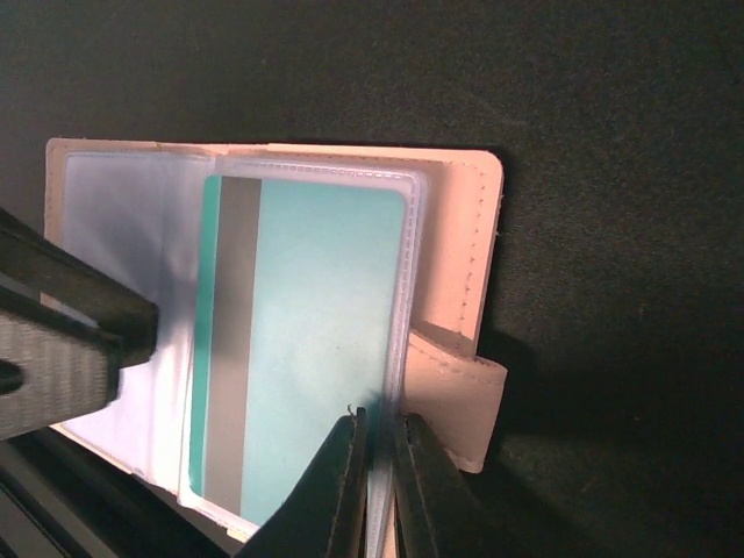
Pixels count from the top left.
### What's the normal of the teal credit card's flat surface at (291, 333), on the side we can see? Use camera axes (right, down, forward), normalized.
x=-0.44, y=0.08, z=-0.90

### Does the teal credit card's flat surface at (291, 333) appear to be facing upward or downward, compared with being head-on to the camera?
downward

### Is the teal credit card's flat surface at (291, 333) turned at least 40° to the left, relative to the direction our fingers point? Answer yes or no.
no

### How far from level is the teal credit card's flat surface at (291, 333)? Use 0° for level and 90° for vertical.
5°

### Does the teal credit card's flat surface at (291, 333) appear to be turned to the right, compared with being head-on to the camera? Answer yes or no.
no

